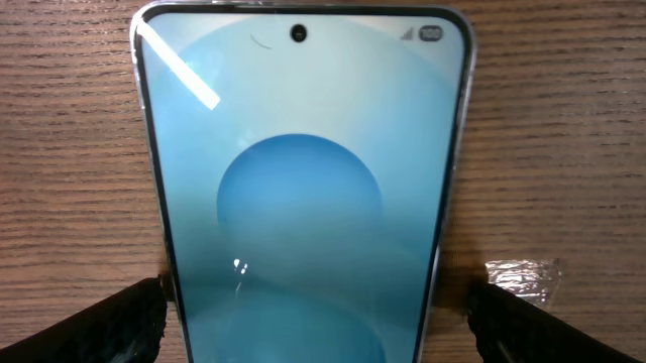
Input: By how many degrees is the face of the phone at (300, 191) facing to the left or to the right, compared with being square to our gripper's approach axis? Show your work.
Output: Normal (right, down, forward): (-0.02, 0.32, -0.95)
Fingers: (0.01, -0.44, 0.90)
Result: Left by 1 degree
